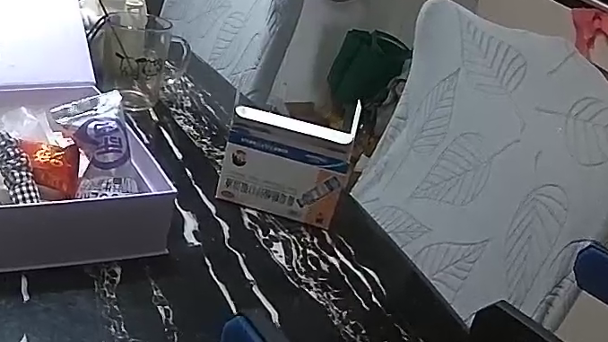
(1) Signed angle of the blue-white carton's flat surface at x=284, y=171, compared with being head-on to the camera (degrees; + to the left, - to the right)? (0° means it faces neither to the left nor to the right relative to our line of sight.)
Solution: 5
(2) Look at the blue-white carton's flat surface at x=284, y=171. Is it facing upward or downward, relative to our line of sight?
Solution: down
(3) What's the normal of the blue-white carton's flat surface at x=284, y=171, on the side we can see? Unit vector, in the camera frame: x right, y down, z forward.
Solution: [-0.04, 0.39, -0.92]
